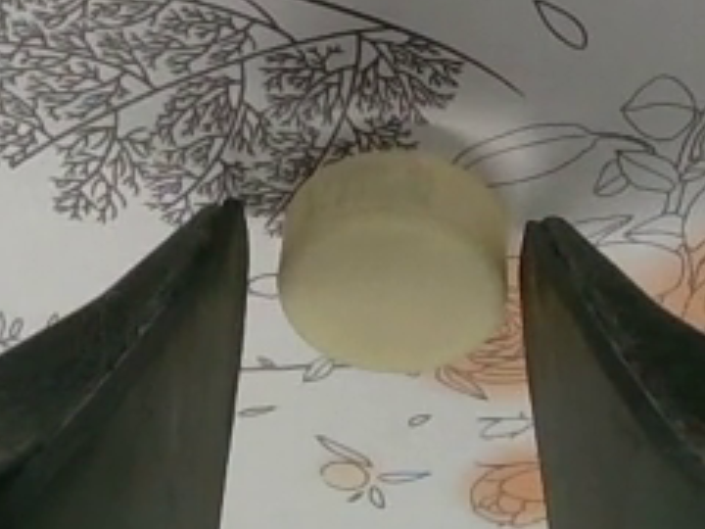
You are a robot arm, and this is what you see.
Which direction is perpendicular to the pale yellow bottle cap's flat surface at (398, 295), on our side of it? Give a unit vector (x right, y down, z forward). (-0.12, 0.65, -0.75)
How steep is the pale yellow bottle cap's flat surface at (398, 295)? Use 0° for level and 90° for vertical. 4 degrees
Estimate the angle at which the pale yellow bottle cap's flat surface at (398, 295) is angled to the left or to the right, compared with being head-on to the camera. 7 degrees to the left
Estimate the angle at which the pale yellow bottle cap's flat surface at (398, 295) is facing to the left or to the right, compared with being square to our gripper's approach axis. 5 degrees to the left
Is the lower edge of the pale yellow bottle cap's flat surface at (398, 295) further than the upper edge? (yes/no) yes
